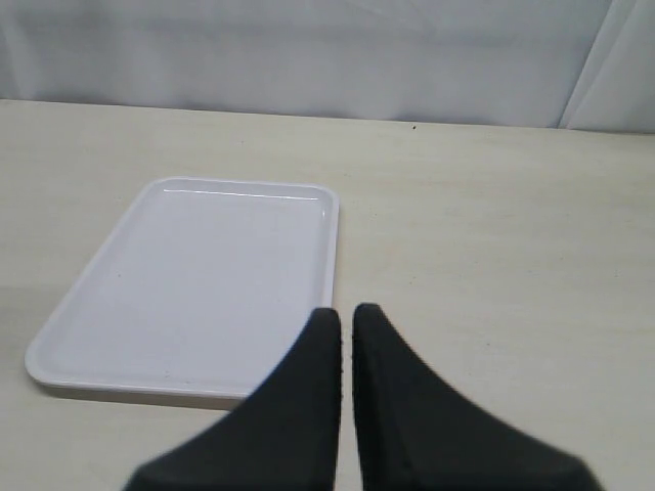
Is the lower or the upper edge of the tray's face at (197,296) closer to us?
the lower edge
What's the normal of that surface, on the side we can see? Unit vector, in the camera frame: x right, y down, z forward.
[0.04, -0.79, -0.61]
